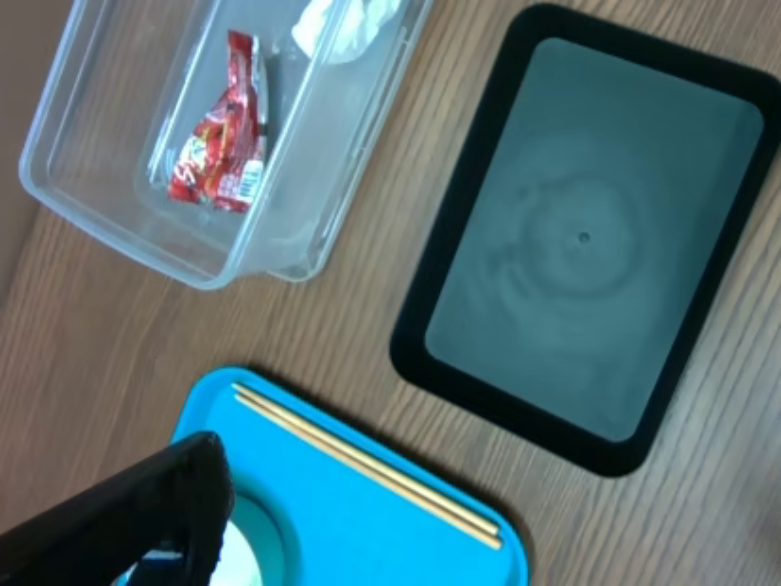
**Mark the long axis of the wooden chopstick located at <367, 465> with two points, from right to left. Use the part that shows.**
<502, 541> and <231, 388>

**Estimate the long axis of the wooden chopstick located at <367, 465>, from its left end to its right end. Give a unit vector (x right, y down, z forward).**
[0.83, 0.41, -0.37]

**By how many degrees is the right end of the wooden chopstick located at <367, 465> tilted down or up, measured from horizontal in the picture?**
29° down.

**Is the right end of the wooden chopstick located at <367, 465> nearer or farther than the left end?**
Nearer.

